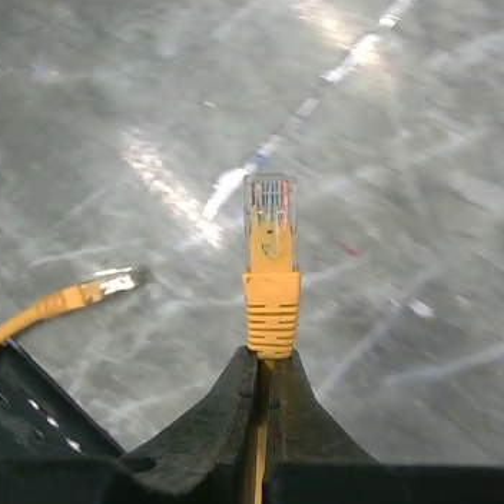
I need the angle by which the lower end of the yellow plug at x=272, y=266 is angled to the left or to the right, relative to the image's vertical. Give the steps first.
Ends: lower x=271, y=358; upper x=273, y=173
Result: 1 degree left

